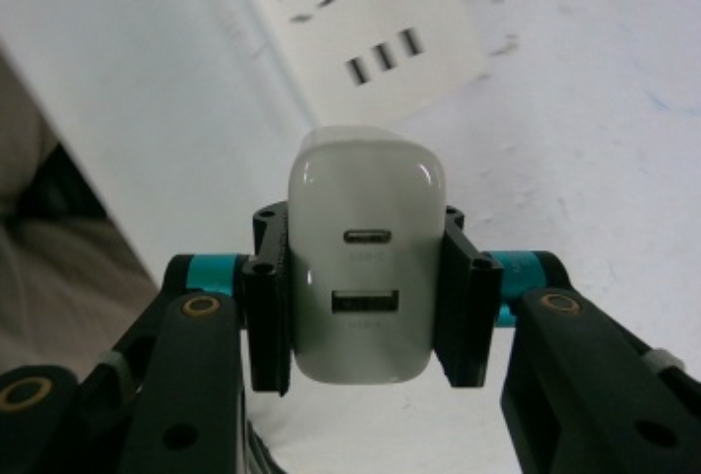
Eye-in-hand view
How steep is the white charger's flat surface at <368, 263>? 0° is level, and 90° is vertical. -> 1 deg
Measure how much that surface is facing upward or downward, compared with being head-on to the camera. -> 18 deg down
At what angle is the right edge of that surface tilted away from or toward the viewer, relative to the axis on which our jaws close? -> 0 deg
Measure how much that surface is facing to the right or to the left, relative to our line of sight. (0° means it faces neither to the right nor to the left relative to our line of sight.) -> 8 deg right
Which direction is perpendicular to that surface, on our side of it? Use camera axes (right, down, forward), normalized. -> (0.09, 0.25, -0.96)
